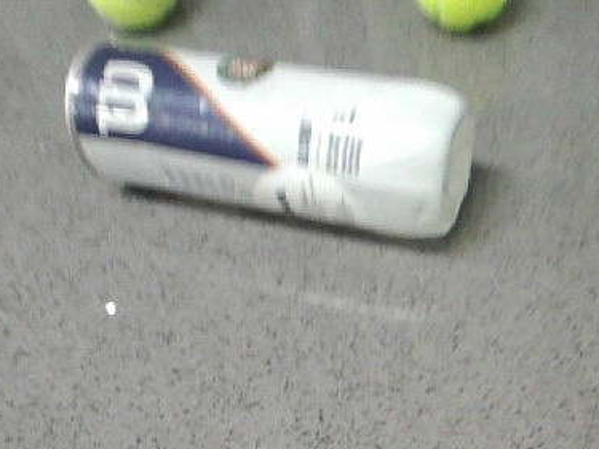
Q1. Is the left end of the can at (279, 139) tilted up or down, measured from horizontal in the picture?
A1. Up.

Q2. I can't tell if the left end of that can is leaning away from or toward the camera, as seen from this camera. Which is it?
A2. Away.

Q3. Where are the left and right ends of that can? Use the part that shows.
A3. (65, 105) and (471, 169)

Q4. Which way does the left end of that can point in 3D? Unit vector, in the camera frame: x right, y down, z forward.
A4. [-0.90, -0.15, 0.41]

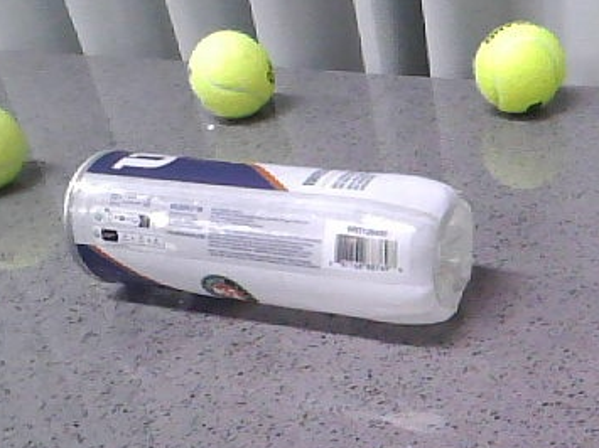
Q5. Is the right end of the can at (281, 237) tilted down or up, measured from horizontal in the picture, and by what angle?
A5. 7 degrees down.

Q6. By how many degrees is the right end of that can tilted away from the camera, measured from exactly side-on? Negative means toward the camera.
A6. -22

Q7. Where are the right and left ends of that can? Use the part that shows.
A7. (472, 260) and (64, 210)

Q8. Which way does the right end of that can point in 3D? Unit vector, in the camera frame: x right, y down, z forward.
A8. [0.93, 0.10, -0.34]

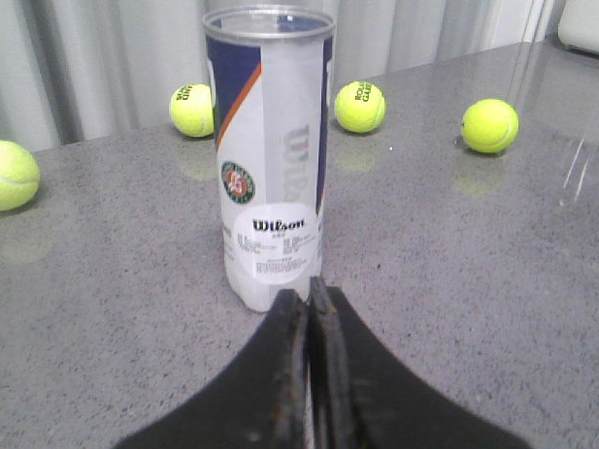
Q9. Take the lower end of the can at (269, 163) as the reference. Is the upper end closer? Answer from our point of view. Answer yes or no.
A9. Yes.

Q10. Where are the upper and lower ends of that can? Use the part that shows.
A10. (274, 5) and (265, 310)

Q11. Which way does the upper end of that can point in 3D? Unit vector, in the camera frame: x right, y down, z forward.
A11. [0.06, -0.81, -0.58]

